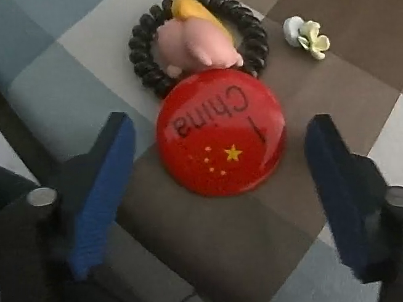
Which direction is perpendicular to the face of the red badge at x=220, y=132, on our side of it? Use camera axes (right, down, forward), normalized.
(-0.04, -0.04, -1.00)
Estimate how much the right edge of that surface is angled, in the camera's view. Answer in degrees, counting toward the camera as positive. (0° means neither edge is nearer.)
0
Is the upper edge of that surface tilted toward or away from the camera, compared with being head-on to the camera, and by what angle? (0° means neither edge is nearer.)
5° away from the camera
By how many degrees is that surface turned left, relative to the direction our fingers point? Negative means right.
0
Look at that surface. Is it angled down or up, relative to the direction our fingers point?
up
